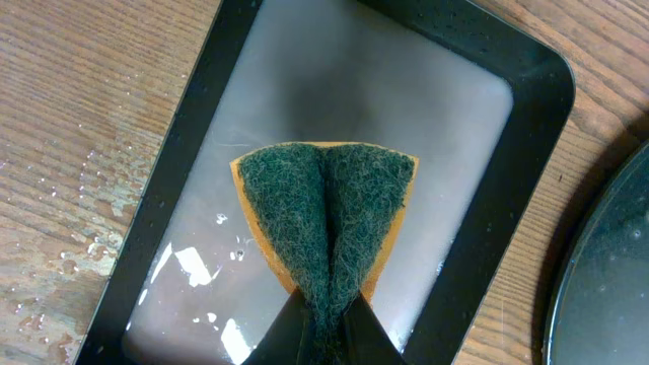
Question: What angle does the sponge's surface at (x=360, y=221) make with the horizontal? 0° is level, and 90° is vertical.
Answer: 35°

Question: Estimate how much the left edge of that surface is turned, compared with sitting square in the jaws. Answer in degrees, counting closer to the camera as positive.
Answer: 2

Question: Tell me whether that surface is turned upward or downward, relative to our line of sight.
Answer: upward

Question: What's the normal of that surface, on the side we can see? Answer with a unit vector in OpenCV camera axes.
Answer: (0.03, -0.48, -0.88)

